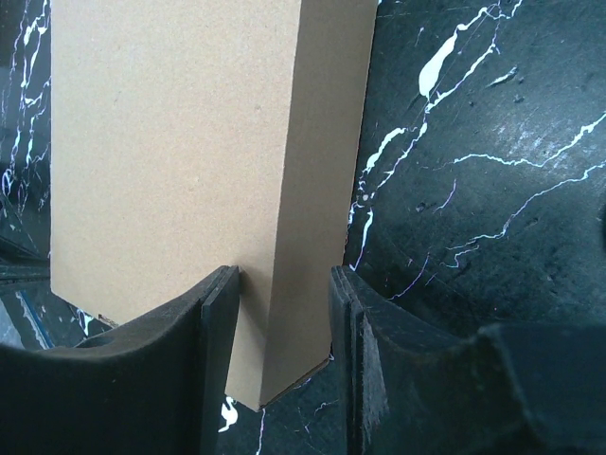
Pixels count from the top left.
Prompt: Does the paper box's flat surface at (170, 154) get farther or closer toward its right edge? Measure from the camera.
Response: Closer.

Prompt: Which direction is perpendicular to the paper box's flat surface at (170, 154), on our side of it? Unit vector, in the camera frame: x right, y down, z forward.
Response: (-0.55, 0.06, -0.84)

